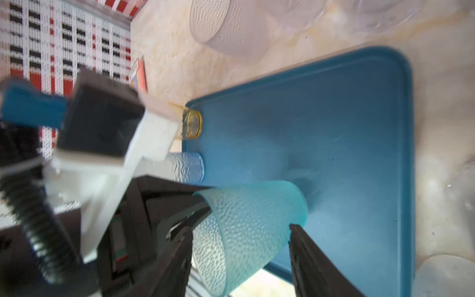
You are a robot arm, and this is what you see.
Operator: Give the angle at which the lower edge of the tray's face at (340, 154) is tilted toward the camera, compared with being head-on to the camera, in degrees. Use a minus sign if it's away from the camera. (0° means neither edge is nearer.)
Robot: -2
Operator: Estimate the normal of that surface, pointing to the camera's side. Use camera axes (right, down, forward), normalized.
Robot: [-0.64, 0.01, -0.77]
